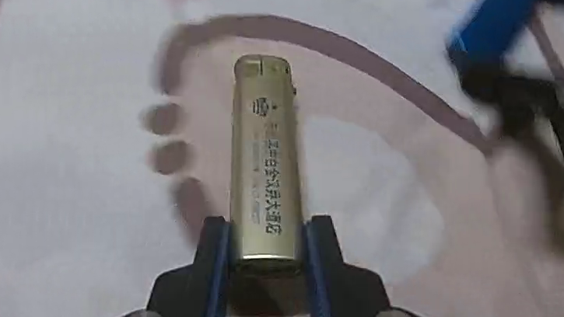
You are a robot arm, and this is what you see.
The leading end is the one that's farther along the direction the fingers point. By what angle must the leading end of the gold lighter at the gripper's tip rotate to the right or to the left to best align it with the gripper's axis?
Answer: turn it 1 degree to the right
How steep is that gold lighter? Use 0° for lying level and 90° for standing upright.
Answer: 14 degrees
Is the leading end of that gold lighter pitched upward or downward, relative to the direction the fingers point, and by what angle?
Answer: 32 degrees upward
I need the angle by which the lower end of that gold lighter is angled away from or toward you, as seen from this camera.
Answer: 39 degrees toward me
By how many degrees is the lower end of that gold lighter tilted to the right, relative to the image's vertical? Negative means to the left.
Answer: 1
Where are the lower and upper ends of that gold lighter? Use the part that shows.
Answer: (266, 272) and (262, 55)
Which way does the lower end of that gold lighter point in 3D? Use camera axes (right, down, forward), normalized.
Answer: [0.04, 0.80, -0.60]
